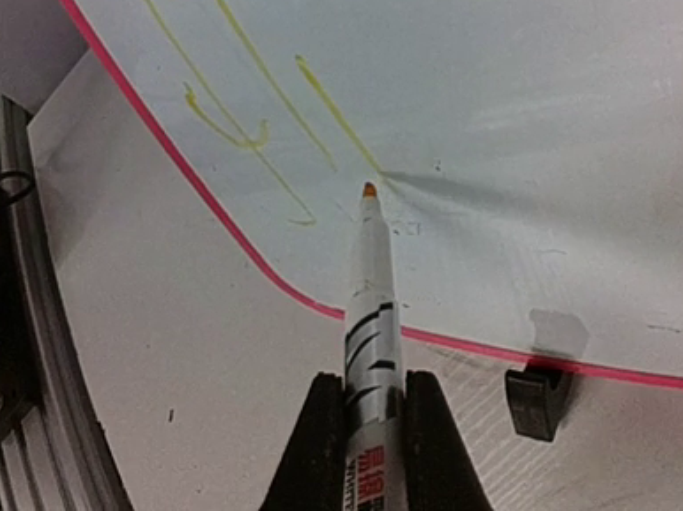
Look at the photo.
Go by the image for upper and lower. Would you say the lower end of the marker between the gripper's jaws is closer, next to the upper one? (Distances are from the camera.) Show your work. Ends: lower x=371, y=510; upper x=374, y=183
Axis, upper to lower (right, down, forward): x=-0.05, y=0.70, z=-0.71
Result: yep
